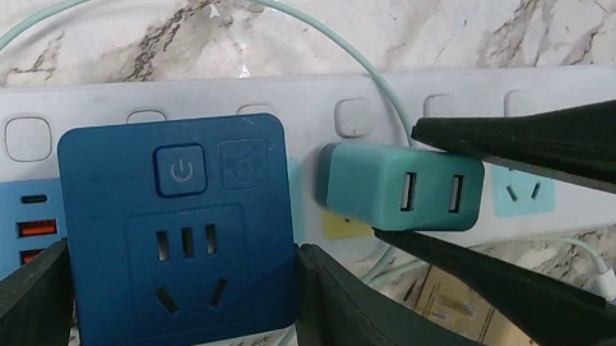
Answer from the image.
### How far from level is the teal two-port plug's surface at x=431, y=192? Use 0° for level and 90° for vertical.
4°

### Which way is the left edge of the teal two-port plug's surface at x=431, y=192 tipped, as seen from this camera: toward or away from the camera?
Toward

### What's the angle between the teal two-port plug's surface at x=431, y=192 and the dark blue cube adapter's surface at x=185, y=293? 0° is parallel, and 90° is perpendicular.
5°

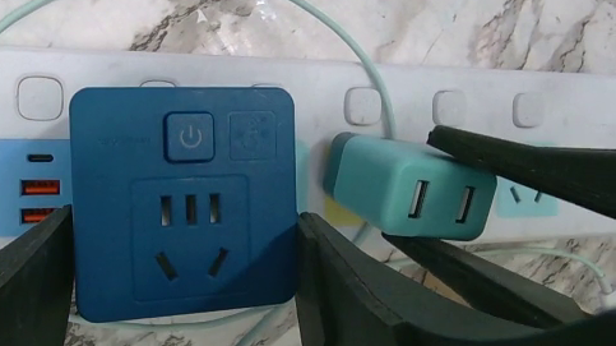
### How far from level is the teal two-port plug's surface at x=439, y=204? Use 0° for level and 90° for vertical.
12°

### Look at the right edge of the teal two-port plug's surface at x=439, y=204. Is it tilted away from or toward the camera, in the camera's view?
Away

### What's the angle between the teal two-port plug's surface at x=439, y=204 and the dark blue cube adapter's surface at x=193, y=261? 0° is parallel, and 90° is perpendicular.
12°

